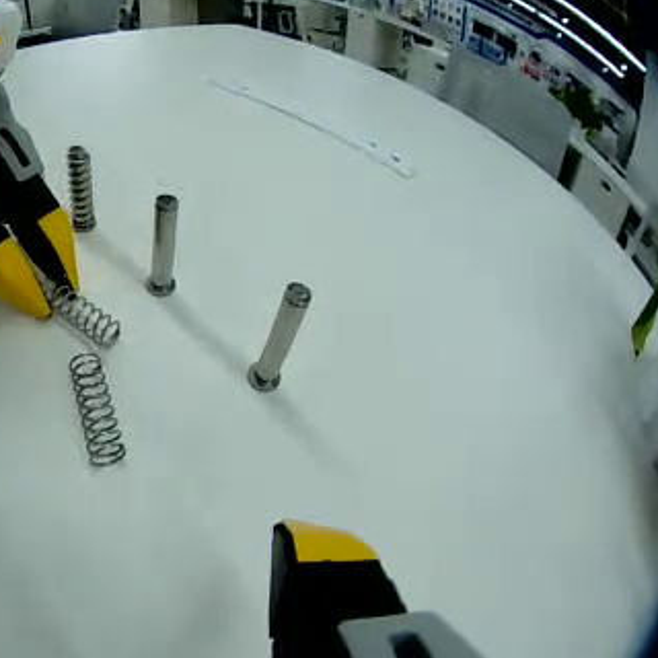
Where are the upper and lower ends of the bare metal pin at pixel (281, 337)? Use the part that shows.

(302, 284) and (257, 389)

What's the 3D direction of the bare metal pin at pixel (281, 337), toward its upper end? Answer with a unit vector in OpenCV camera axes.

(0.36, -0.66, -0.66)

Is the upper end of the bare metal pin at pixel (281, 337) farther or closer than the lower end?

closer

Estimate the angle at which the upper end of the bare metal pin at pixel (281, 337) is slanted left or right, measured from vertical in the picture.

23° right

